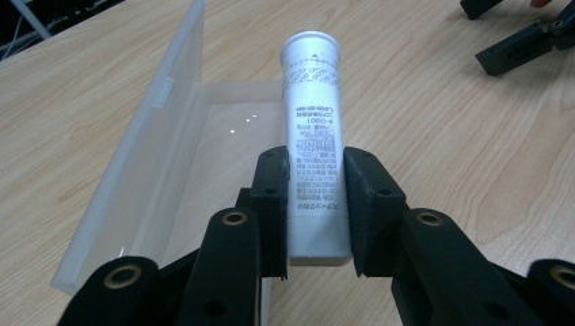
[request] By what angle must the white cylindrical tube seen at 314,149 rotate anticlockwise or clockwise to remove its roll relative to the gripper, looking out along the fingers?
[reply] Turn it clockwise by 2°
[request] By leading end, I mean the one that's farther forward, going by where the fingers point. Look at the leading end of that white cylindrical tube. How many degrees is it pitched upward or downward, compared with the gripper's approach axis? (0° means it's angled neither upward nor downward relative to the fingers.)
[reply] Up by 51°
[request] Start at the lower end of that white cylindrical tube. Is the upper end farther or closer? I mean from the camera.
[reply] Farther
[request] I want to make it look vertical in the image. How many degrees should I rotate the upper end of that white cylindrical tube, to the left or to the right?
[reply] Turn it right by 4°
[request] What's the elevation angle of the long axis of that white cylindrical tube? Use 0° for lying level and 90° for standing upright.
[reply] 14°
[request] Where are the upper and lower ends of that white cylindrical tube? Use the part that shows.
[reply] 306,31 and 322,264
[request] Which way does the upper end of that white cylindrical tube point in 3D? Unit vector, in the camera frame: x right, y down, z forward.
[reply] x=-0.03, y=-0.93, z=0.36
